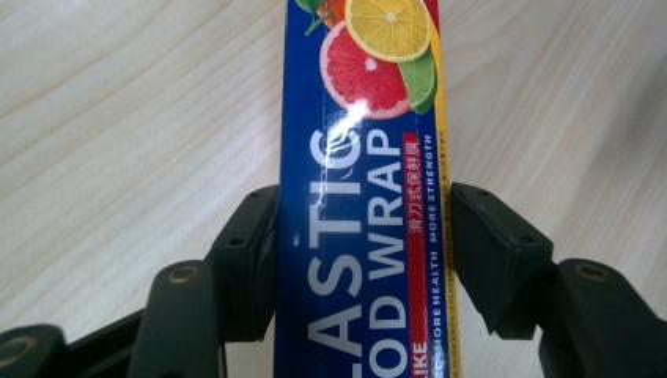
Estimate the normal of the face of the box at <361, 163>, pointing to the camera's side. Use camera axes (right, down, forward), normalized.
x=0.05, y=-0.16, z=-0.99
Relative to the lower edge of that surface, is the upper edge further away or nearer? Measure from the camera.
Further away
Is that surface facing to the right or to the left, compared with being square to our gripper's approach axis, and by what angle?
To the right by 3 degrees
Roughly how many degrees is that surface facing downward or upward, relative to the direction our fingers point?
Upward by 28 degrees
